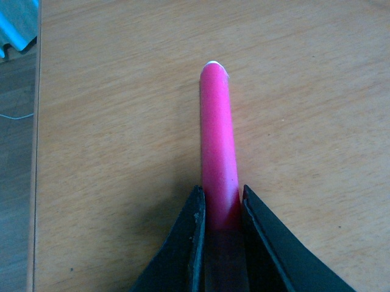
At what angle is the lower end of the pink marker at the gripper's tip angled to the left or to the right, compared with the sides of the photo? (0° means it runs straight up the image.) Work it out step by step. Ends: lower (x=222, y=230); upper (x=212, y=60)
Result: 3° right
